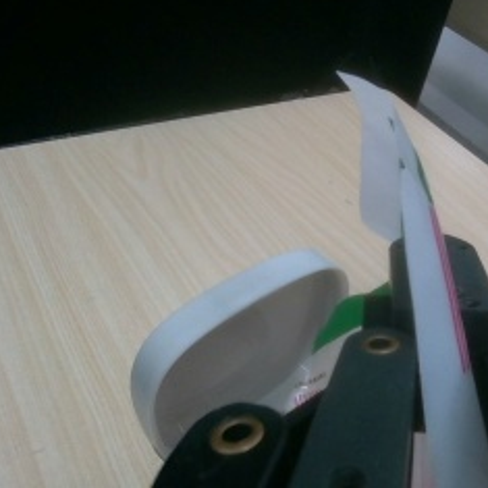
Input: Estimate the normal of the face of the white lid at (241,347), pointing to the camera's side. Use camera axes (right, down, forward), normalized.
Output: x=0.57, y=0.64, z=-0.51
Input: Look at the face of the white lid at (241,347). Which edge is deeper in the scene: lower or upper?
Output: The lower edge
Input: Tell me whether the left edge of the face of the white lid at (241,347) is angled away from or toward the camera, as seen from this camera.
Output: Toward the camera
